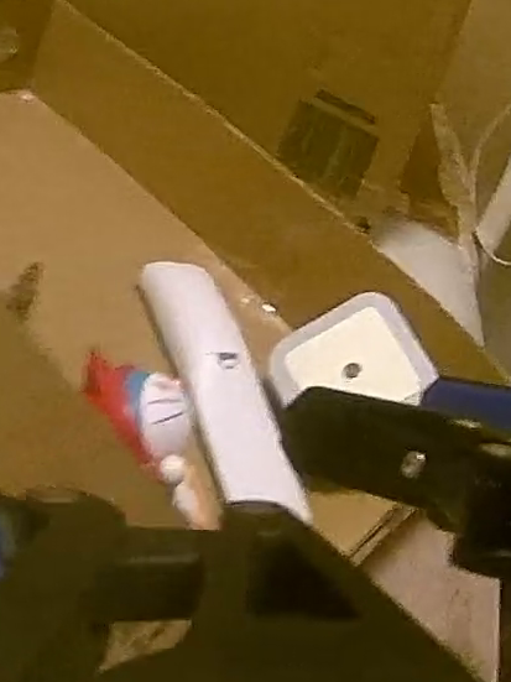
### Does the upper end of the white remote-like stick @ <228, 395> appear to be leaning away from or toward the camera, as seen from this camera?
away from the camera

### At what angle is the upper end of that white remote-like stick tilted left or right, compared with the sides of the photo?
left by 23°

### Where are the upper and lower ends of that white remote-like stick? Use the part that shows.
<164, 255> and <283, 538>

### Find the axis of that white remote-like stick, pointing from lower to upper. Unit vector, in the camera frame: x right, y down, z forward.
[-0.40, -0.75, 0.52]

